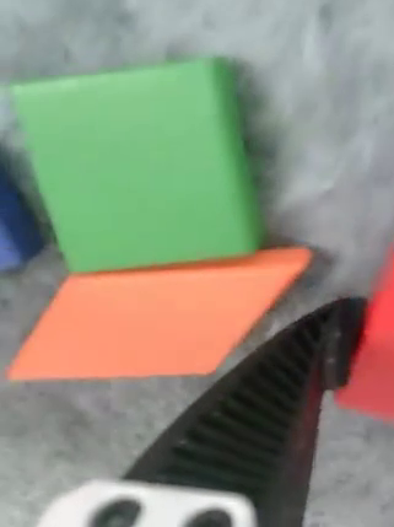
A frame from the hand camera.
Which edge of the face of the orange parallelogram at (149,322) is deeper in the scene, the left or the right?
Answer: left
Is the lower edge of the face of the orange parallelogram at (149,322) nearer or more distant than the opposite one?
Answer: more distant
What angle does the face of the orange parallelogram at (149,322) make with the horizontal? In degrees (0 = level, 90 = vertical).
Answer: 1°
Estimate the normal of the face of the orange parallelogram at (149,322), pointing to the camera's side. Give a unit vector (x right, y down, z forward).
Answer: [-0.32, 0.53, -0.79]
